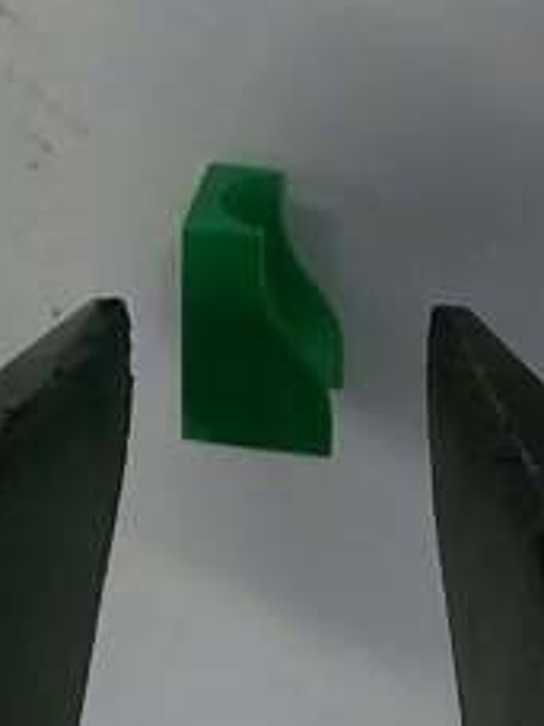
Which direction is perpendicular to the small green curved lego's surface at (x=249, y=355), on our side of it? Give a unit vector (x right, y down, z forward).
(-0.13, 0.57, -0.81)

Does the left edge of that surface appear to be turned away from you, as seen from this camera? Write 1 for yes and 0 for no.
1

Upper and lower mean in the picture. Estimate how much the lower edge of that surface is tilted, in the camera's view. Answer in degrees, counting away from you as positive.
34

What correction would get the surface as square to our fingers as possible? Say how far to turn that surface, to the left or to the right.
Turn it to the right by 5 degrees.

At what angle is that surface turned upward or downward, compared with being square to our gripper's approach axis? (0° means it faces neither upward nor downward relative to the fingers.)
Upward by 24 degrees.

